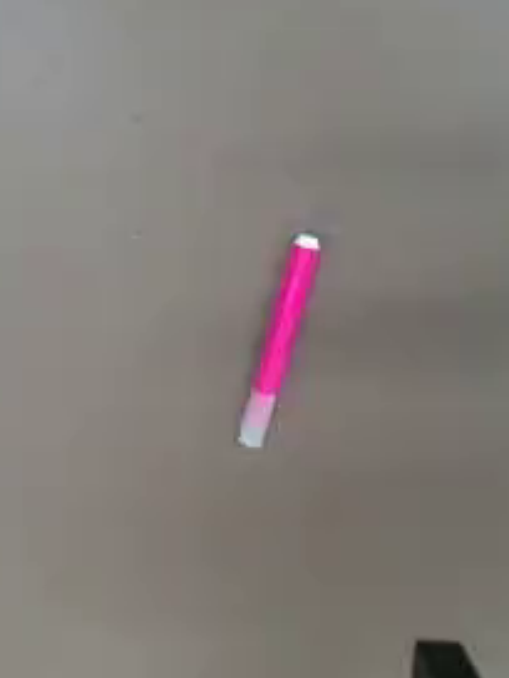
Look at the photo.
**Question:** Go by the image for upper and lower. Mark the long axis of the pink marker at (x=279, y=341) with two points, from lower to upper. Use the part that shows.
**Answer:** (x=248, y=447) and (x=311, y=235)

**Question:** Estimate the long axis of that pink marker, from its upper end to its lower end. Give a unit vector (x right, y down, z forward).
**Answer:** [-0.27, 0.94, 0.22]

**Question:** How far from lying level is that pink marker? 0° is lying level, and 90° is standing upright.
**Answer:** 0°

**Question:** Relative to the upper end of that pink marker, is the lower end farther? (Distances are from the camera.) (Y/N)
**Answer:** Y

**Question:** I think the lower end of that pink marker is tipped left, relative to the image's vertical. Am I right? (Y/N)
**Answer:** Y

